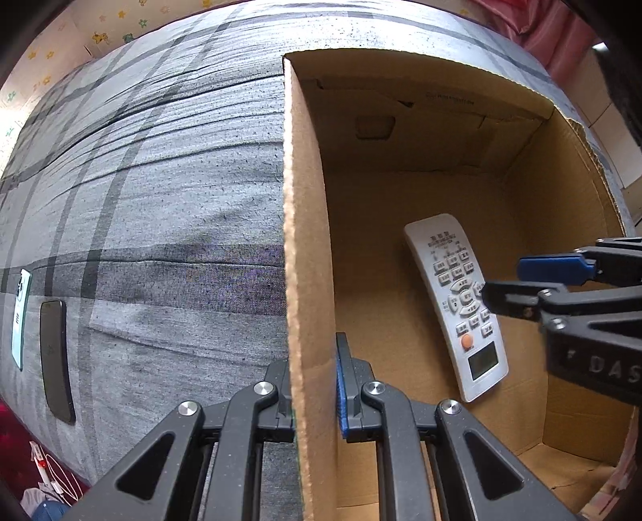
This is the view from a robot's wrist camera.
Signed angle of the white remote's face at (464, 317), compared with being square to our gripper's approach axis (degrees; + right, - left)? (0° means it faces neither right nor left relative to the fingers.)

-1

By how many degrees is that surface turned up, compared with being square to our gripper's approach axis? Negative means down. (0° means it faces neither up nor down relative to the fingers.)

24

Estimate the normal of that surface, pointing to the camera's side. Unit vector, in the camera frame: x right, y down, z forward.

x=0.01, y=-0.22, z=-0.98

